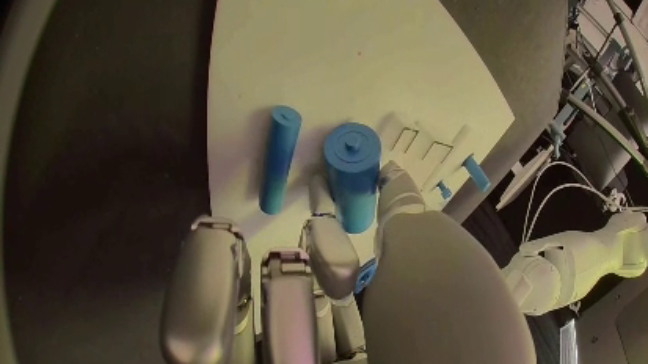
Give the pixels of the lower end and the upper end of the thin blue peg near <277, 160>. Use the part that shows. <268, 214> and <289, 107>
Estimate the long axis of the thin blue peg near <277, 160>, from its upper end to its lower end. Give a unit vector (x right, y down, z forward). (-0.33, 0.71, 0.62)
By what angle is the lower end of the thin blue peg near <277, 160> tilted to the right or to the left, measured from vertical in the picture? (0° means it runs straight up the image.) 11° left.
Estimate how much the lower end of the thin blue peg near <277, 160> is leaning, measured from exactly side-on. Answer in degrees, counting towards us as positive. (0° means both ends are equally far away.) -40
